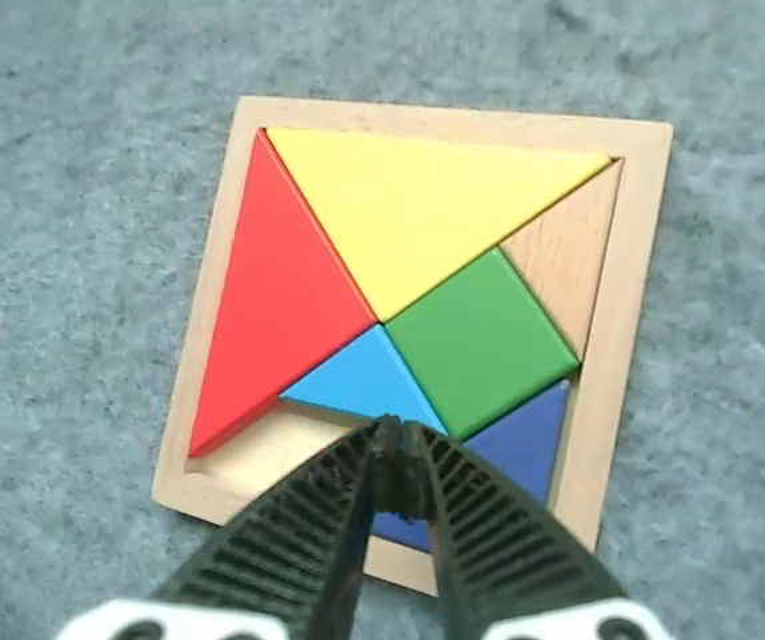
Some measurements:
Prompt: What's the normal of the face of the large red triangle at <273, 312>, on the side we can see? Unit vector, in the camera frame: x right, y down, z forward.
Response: x=-0.41, y=-0.11, z=-0.91

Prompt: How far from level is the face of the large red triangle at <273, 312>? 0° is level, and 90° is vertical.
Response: 1 degree

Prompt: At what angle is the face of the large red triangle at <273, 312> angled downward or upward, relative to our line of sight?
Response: upward by 8 degrees

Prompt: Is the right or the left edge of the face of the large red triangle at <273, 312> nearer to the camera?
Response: the right edge

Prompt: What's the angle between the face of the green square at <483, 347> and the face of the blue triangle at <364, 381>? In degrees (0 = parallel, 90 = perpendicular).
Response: 2 degrees

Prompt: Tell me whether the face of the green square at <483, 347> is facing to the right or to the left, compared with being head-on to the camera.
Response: to the left

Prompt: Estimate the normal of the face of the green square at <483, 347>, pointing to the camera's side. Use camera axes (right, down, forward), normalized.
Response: x=-0.40, y=-0.11, z=-0.91

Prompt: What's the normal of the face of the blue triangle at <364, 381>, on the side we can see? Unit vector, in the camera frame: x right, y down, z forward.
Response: x=-0.40, y=-0.08, z=-0.91

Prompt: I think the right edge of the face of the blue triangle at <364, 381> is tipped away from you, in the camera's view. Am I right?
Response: nope

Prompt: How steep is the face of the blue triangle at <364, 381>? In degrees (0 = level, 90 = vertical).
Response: 2 degrees

